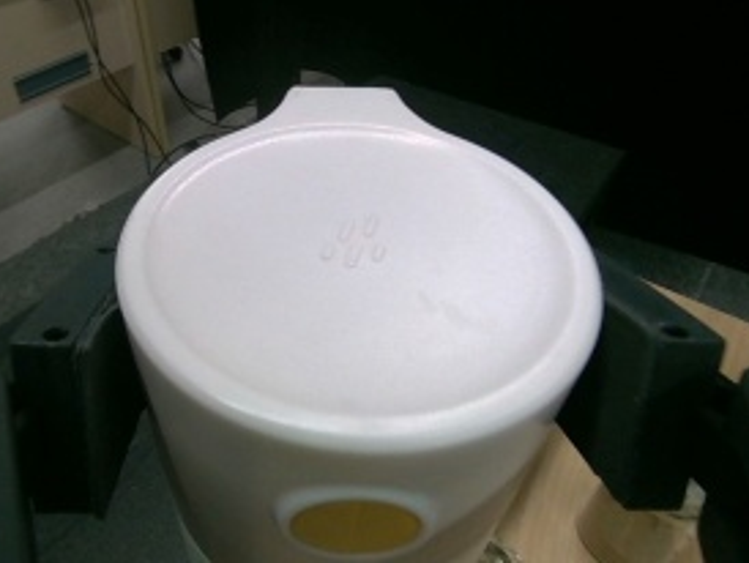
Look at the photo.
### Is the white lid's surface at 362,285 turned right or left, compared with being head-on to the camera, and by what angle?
Right by 10 degrees.

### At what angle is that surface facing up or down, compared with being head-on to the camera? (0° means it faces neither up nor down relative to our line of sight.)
Up by 40 degrees.

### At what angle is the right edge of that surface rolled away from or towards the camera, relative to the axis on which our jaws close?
Away by 2 degrees.

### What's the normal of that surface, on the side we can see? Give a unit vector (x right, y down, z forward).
x=0.15, y=-0.64, z=-0.75

